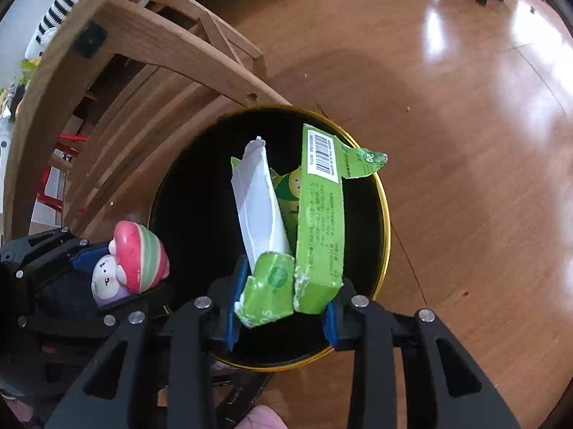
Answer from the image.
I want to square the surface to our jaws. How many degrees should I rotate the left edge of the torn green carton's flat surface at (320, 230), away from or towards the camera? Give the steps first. Normal (right, down, forward): [0.30, -0.49, -0.82]
Line between the fingertips: [1.00, 0.00, 0.03]
Result: Turn it away from the camera by 16 degrees.
